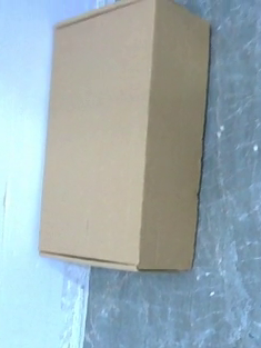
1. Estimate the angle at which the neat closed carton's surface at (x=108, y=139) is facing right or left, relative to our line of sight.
59 deg left
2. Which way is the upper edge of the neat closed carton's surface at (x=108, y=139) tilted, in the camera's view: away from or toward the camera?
away from the camera
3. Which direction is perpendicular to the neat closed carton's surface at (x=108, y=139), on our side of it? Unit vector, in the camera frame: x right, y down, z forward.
(-0.82, -0.15, -0.55)
